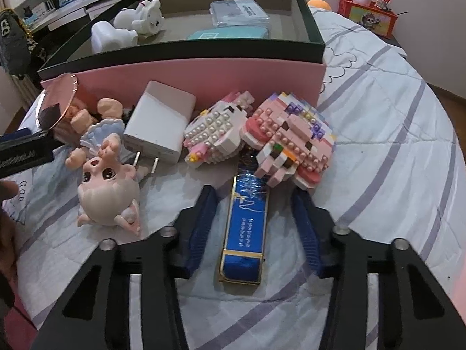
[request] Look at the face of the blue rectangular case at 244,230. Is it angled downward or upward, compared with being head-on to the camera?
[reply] up
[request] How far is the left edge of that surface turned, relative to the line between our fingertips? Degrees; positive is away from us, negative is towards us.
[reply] -4
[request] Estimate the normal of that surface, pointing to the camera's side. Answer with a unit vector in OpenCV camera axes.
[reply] x=-0.01, y=-0.45, z=-0.89
